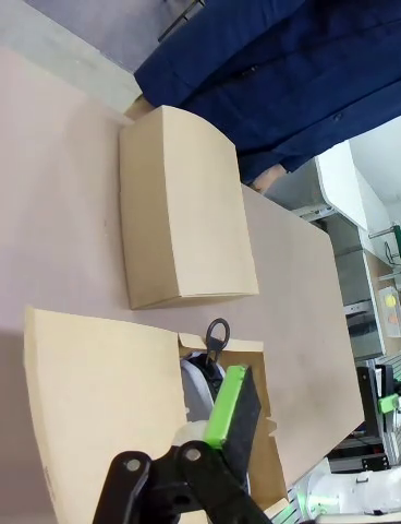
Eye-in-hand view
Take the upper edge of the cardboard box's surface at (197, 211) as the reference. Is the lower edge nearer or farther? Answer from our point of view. nearer
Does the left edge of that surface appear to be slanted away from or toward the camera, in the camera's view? toward
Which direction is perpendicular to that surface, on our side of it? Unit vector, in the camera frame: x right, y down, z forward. (0.76, -0.24, -0.61)
